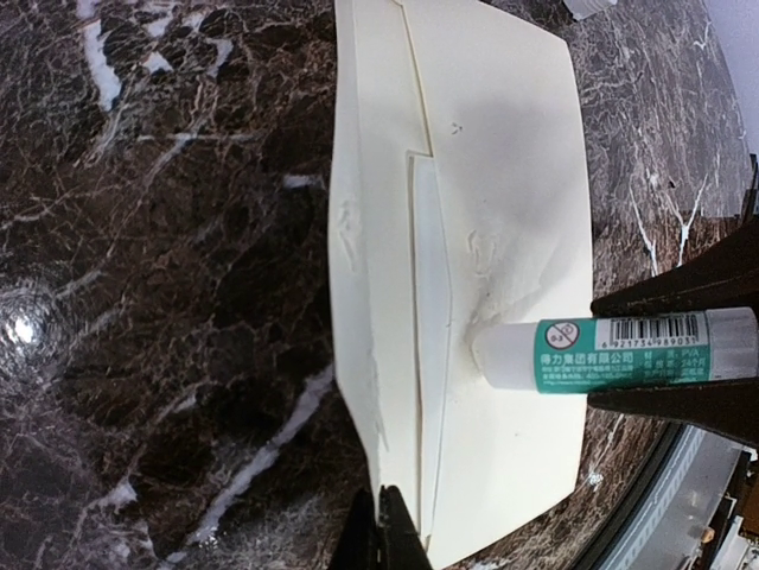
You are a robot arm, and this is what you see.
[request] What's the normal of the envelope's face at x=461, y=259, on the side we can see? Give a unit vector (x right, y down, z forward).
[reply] [0.49, 0.05, -0.87]
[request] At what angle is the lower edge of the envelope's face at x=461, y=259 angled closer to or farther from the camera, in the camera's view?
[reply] 0°
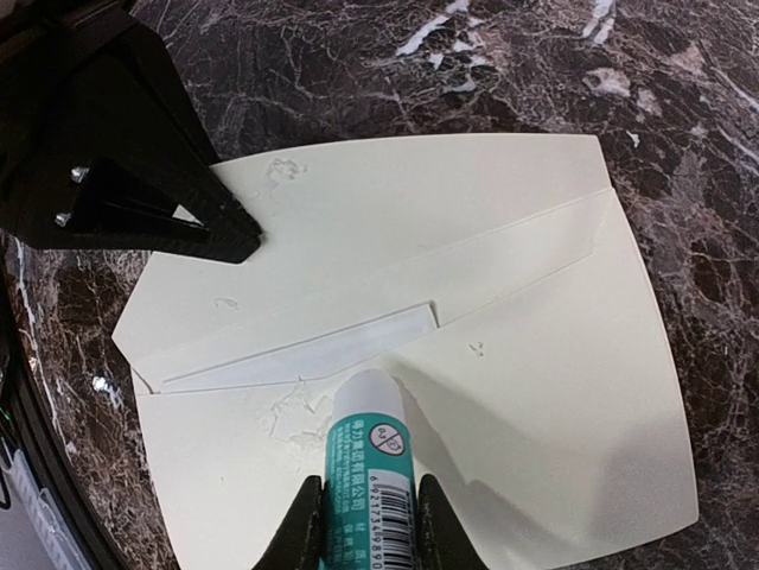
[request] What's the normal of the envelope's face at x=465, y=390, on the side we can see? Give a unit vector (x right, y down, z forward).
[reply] [-0.35, -0.10, -0.93]
